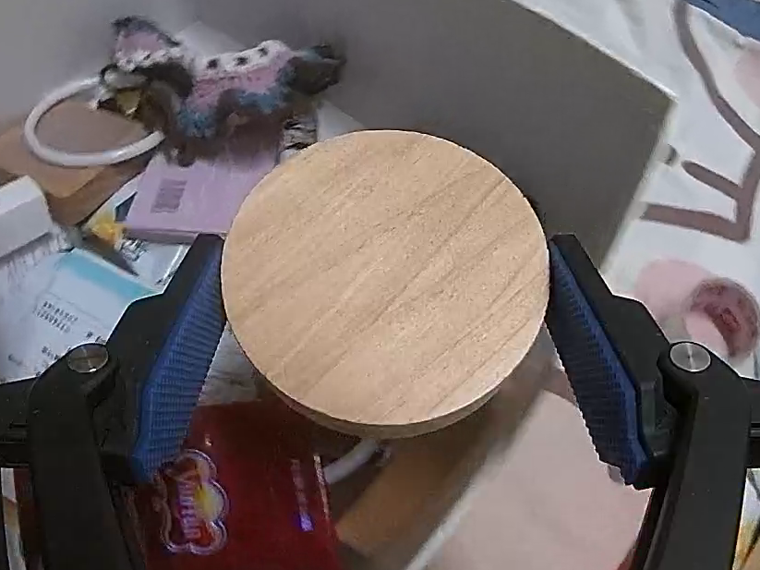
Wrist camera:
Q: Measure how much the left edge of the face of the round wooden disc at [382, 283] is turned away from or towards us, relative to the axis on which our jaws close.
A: 0°
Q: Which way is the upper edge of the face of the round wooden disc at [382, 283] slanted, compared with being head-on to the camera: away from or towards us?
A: away
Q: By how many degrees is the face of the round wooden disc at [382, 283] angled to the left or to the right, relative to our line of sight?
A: 1° left
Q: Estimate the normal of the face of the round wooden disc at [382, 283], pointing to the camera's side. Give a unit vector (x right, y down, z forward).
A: x=-0.01, y=-0.41, z=-0.91
